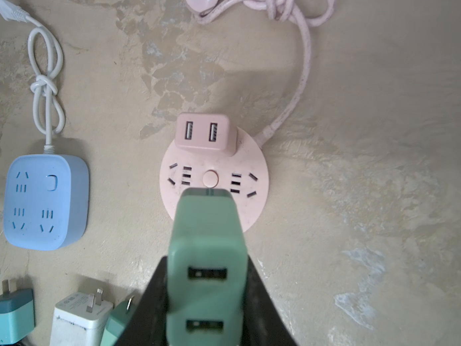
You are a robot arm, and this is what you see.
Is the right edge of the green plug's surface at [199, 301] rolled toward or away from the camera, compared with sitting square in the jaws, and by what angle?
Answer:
Toward by 1°
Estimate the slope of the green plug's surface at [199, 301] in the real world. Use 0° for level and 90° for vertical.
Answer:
22°
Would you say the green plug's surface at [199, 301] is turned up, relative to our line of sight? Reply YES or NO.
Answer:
NO
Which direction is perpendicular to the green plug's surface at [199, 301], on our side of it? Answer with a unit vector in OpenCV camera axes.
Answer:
[0.11, 0.28, -0.95]
